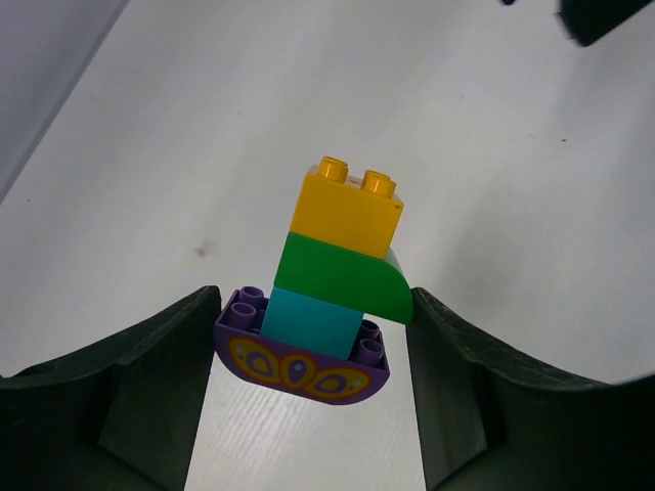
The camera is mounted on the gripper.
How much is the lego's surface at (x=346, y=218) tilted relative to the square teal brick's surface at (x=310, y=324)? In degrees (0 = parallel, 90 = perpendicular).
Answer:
3 deg.
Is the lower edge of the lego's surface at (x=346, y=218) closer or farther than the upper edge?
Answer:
Farther.
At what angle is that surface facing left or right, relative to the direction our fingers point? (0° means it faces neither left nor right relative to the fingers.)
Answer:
Left by 3 deg.
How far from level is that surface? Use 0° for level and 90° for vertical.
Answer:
31 deg.
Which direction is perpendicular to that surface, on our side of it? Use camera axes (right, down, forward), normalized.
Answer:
x=-0.04, y=0.27, z=-0.96
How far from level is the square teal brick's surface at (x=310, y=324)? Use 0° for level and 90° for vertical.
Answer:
33 deg.
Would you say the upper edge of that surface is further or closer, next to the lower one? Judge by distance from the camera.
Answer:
Closer.
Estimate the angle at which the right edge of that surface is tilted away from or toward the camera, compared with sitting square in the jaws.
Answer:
Toward by 4 deg.
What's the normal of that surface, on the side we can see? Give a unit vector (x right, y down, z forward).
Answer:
x=-0.06, y=0.31, z=-0.95
